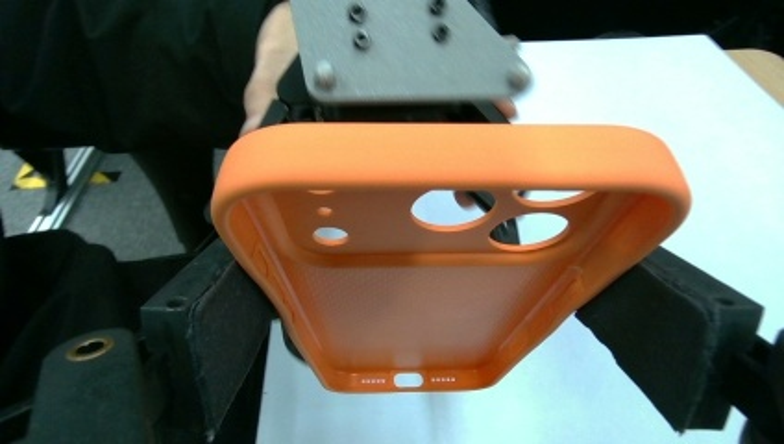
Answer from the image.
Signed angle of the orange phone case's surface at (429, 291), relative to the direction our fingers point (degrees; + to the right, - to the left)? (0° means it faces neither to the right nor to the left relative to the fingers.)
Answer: 1
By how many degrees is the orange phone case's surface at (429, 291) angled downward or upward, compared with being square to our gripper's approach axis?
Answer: 36° downward
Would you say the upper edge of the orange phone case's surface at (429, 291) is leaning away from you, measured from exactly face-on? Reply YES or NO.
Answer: NO
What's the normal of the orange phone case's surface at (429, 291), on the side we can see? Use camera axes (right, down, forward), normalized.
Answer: [0.01, 0.81, -0.58]
